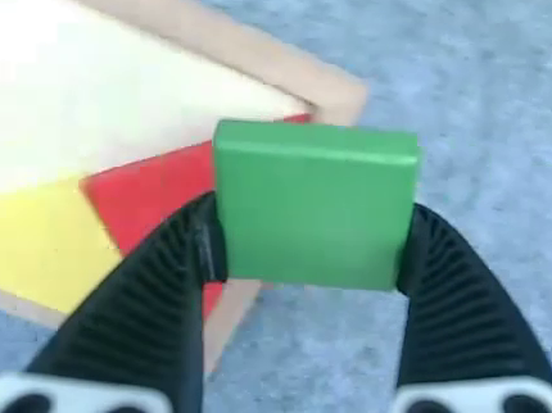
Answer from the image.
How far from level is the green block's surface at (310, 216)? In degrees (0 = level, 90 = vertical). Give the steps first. Normal (right, down, forward): (-0.15, 0.64, -0.75)
Up: (-0.07, 0.53, -0.85)
Result: 9 degrees
